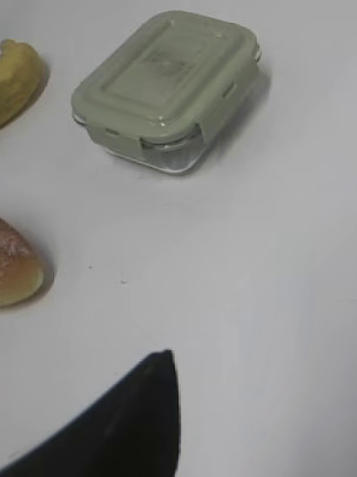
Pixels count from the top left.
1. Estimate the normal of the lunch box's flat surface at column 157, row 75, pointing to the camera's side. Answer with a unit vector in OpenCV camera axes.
x=-0.22, y=-0.60, z=-0.77
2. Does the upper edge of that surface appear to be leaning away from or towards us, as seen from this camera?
away
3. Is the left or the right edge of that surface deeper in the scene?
left
